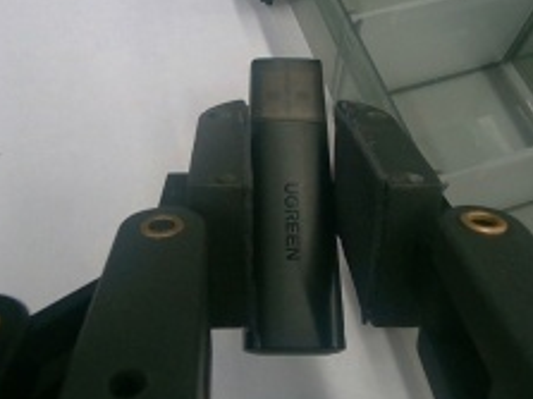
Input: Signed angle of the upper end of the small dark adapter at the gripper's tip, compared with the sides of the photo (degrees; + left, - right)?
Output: 1
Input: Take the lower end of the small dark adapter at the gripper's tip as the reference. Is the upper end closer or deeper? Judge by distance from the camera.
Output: deeper
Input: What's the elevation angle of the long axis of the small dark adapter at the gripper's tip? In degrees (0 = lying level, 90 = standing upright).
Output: 1°
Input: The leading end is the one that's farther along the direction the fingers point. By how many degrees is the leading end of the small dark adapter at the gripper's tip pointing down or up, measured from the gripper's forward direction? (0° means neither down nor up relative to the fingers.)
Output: 46° up
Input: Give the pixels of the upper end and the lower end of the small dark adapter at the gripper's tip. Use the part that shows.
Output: (291, 57) and (294, 354)
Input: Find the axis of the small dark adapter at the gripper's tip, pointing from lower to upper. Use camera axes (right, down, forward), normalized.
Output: (0.01, -0.93, 0.37)
